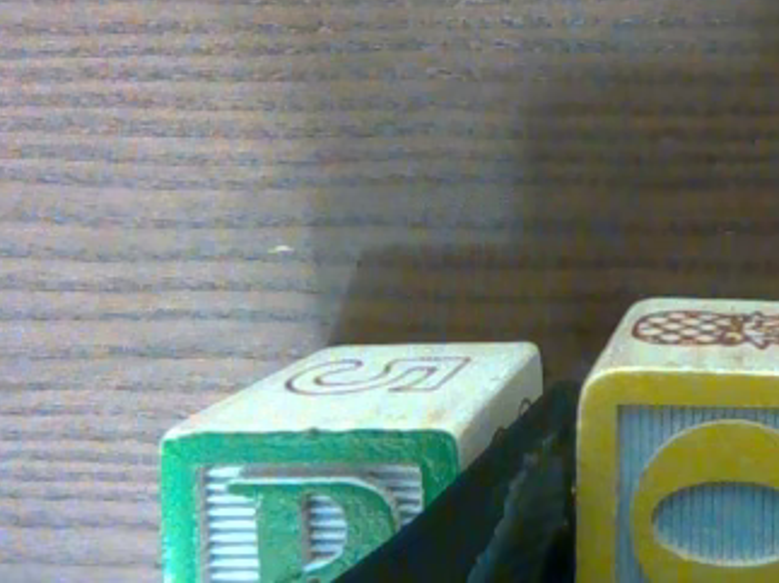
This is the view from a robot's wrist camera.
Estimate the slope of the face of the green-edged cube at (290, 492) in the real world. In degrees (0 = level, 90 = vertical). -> 2 deg
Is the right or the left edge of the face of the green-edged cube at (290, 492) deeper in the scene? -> left
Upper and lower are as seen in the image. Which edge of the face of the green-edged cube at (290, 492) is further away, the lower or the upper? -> lower
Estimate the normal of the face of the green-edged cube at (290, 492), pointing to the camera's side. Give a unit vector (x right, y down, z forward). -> (-0.44, 0.19, -0.88)
